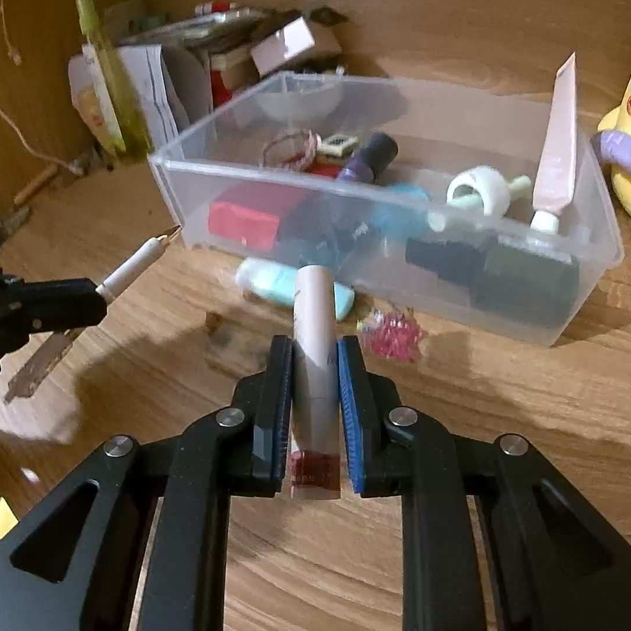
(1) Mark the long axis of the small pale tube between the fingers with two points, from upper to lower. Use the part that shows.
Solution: (313,266) and (315,499)
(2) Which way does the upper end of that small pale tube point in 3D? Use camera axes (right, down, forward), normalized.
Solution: [-0.01, -0.89, 0.46]
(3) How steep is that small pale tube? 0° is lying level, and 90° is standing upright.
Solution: 9°
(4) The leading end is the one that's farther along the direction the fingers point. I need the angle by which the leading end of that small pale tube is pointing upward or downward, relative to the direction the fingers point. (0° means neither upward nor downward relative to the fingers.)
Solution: 39° up
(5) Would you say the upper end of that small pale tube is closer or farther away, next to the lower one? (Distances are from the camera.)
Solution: Farther away
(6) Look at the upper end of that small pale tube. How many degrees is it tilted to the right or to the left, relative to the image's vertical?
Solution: 0°
